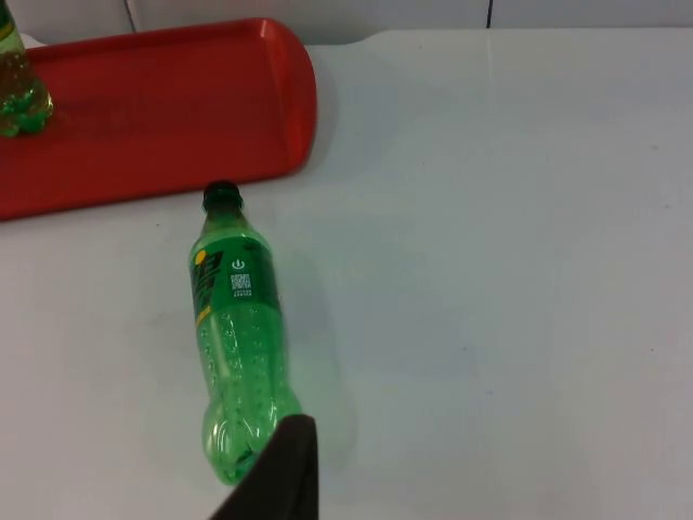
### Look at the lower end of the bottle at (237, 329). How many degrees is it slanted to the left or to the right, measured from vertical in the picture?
to the right by 5°

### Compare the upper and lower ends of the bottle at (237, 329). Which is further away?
the upper end

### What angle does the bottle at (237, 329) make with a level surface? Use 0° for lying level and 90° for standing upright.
3°

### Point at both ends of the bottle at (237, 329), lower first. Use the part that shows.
(251, 481) and (222, 181)

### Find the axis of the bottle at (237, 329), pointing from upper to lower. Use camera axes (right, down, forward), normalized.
x=0.18, y=0.78, z=-0.61

